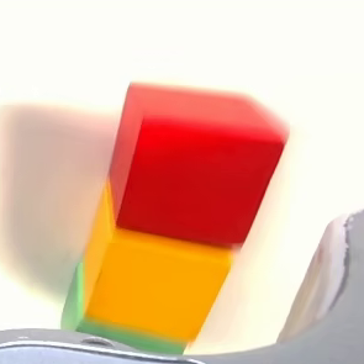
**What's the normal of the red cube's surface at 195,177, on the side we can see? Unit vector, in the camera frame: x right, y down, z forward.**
[0.18, 0.44, -0.88]

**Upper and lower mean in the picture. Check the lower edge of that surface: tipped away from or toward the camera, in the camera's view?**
away

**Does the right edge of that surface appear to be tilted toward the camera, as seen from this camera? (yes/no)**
no

